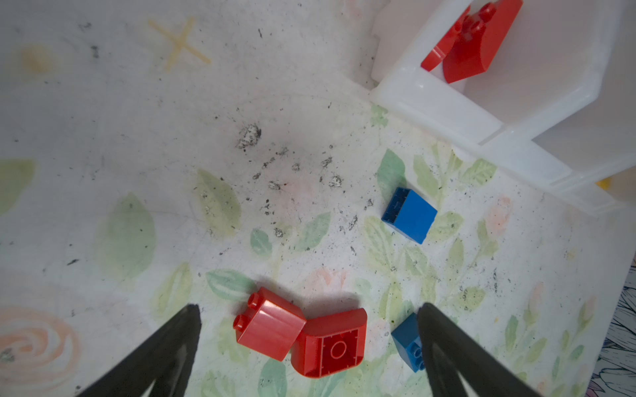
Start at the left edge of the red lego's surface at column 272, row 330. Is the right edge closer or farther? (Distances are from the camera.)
Farther
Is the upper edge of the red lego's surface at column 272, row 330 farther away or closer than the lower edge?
Closer
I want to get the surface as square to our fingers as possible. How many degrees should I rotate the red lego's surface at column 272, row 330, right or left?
Turn it 20° left
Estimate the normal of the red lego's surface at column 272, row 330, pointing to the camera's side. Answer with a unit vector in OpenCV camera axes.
[0.35, 0.17, -0.92]
